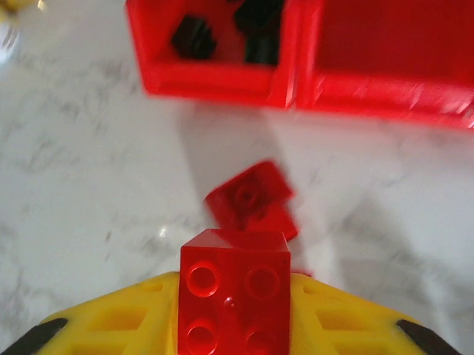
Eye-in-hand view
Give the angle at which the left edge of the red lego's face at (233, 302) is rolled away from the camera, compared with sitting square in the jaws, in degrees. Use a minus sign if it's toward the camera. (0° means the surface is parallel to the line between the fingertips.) 3
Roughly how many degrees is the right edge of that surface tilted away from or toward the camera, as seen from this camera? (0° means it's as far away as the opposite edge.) 4 deg toward the camera
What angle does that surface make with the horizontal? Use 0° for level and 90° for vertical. 15 deg
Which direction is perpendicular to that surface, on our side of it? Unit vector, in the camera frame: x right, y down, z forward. (-0.05, -0.06, -1.00)
